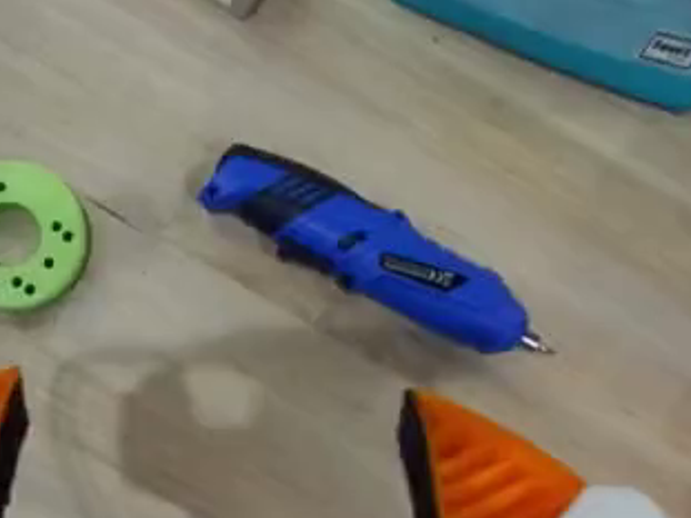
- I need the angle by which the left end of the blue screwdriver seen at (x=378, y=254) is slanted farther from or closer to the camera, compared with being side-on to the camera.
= closer by 6 degrees
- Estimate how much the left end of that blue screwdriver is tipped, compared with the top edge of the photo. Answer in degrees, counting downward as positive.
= -30
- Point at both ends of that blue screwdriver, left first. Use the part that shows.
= (x=218, y=161) and (x=549, y=353)
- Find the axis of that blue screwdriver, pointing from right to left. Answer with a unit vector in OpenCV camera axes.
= (-0.86, -0.51, -0.07)
